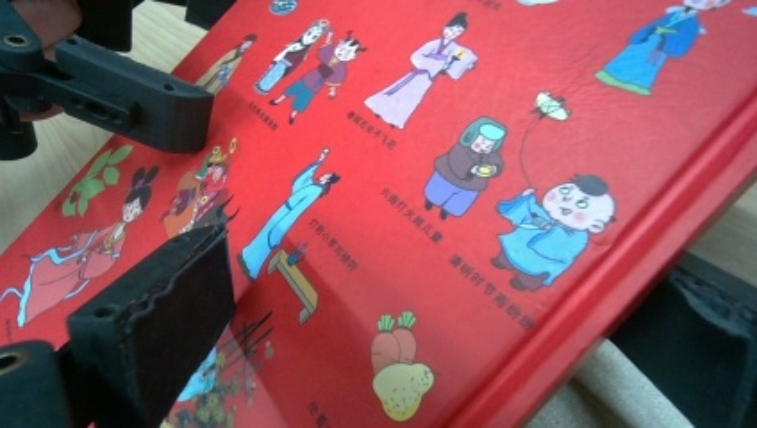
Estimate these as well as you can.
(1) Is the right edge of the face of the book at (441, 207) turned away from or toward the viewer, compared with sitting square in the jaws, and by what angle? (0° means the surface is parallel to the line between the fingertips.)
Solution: toward by 25 degrees
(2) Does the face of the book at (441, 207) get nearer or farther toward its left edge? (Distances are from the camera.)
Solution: farther
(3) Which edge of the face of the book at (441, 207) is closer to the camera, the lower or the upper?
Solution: lower
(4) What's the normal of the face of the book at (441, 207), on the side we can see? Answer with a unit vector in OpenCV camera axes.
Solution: (-0.41, -0.35, -0.84)
